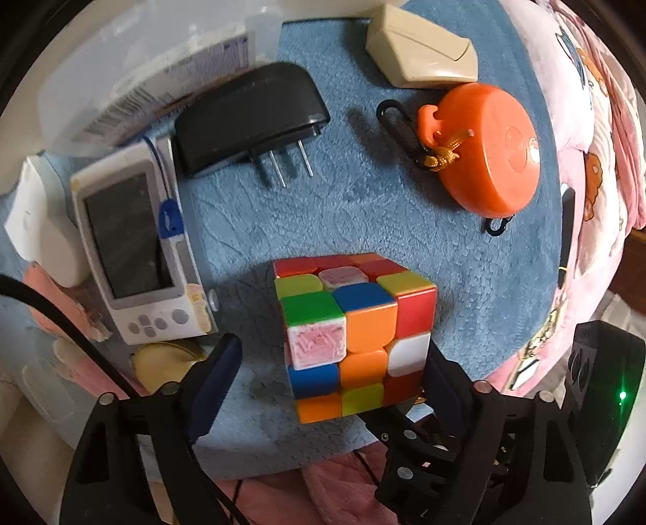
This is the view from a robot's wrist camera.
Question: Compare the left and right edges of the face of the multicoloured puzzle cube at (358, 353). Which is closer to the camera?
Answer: Left.

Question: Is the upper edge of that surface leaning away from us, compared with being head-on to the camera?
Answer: No.

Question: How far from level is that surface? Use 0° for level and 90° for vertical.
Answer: 3 degrees.

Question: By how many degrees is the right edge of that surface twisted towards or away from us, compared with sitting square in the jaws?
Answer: 11 degrees away.

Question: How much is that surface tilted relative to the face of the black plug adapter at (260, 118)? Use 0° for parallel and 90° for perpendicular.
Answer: 3 degrees.

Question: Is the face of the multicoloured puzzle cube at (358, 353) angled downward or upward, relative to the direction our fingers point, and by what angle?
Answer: 2 degrees down.

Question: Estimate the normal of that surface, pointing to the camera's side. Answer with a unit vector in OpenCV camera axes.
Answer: x=0.20, y=0.26, z=-0.94

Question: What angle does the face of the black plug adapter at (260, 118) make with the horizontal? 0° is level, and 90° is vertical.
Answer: 1 degree.

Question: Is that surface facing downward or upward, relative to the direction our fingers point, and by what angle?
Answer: 5 degrees down.

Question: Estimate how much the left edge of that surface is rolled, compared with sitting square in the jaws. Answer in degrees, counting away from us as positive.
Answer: -12

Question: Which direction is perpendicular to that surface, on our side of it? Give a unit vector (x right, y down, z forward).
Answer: x=0.22, y=0.32, z=-0.92

